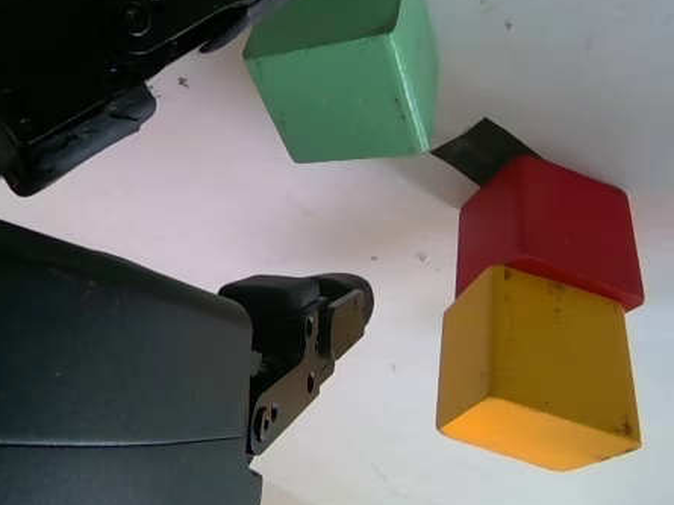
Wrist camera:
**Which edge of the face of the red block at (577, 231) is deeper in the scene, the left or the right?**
The right edge

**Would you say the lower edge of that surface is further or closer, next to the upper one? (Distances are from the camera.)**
Closer

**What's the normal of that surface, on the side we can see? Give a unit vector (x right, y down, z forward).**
(0.35, -0.46, -0.82)

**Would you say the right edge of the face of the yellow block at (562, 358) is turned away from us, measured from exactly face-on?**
Yes

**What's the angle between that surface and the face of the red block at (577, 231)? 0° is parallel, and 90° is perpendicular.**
5°

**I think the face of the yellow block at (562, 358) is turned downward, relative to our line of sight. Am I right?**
No

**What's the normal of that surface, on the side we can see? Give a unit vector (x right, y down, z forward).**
(0.27, -0.44, -0.86)

